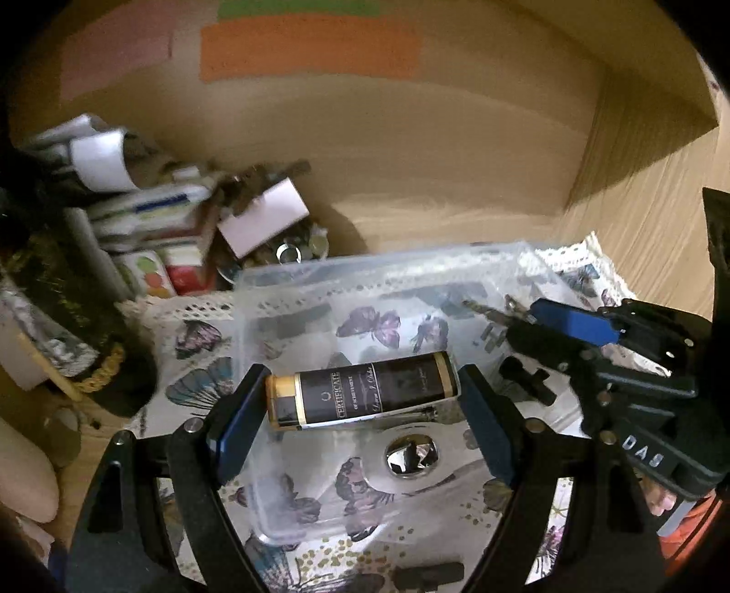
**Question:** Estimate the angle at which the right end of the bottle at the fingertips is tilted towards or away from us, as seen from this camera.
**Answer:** Away by 6°.

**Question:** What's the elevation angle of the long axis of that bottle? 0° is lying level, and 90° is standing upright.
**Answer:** 4°.

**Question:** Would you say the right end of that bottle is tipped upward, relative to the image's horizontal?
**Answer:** Yes.

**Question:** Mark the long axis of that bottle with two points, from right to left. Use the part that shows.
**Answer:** (456, 371) and (267, 407)

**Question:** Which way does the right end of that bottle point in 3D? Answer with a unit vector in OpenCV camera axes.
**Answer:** [0.98, -0.14, 0.17]

